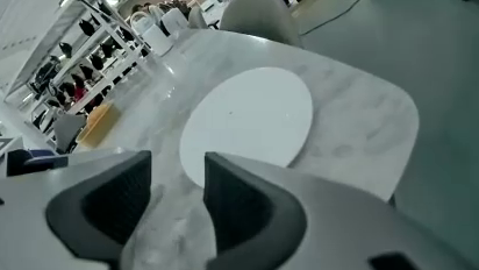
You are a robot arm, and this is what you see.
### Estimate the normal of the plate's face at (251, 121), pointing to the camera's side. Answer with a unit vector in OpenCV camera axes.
[-0.45, -0.50, -0.74]

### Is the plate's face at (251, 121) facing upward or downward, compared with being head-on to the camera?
Up.

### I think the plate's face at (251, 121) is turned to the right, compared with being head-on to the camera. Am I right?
No.

